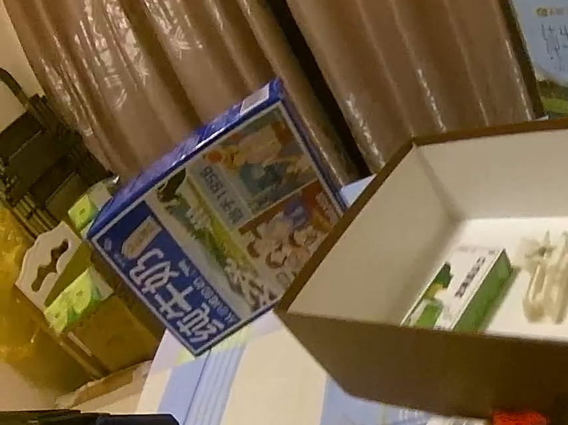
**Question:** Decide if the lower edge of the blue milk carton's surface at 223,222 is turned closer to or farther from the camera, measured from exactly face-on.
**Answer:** Farther

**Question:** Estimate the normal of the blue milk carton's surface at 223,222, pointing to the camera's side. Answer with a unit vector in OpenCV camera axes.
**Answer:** x=0.04, y=0.43, z=-0.90

